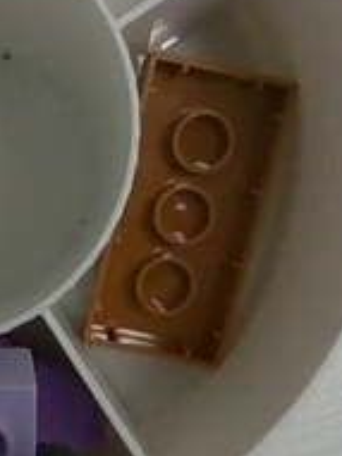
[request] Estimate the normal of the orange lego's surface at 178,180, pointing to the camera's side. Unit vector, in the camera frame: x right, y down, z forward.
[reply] x=0.12, y=0.17, z=-0.98
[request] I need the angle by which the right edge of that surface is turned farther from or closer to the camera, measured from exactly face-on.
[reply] 7° farther
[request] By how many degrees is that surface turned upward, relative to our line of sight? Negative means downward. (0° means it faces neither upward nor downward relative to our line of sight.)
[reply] -7
